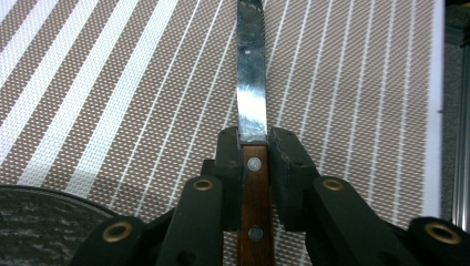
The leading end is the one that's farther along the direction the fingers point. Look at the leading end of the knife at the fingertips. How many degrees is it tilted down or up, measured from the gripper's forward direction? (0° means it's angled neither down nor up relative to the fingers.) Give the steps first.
Ends: upper (x=247, y=0); lower (x=259, y=264)
Axis, lower to upper (right, down, forward): x=-0.02, y=-0.96, z=0.27
Fingers: x=-0.01, y=-0.31, z=0.95
Result: 56° up
